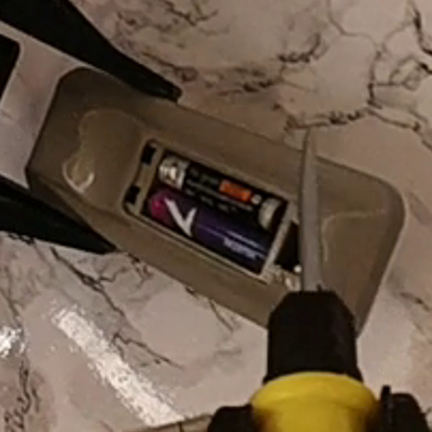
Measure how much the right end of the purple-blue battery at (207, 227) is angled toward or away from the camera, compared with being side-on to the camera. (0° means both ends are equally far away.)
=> 33° toward the camera
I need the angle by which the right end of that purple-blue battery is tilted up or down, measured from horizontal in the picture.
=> 26° down
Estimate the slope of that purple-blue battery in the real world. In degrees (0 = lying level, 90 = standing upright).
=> 4°
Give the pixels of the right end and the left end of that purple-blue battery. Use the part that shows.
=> (267, 256) and (147, 197)
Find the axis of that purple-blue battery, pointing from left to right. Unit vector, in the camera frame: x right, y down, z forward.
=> [0.76, 0.37, -0.53]
